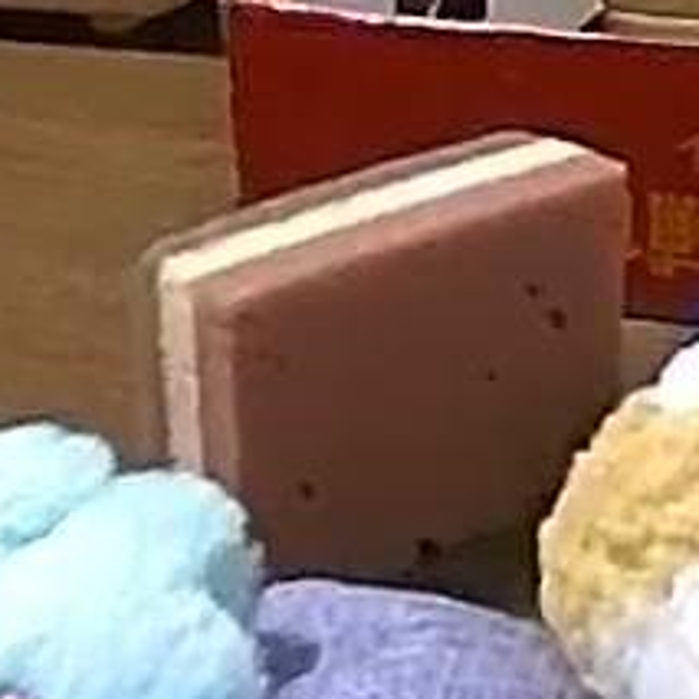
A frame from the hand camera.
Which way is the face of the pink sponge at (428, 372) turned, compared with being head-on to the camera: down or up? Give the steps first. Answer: Normal (right, down, forward): [0.61, 0.32, -0.72]
Result: Down.
